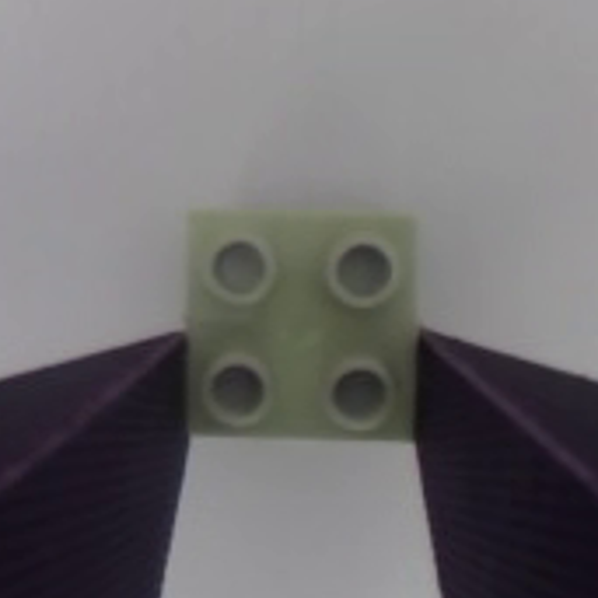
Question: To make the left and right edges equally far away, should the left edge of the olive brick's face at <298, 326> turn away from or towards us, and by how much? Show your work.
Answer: Normal (right, down, forward): x=-0.10, y=0.09, z=-0.99
Result: Turn it towards us by 6 deg

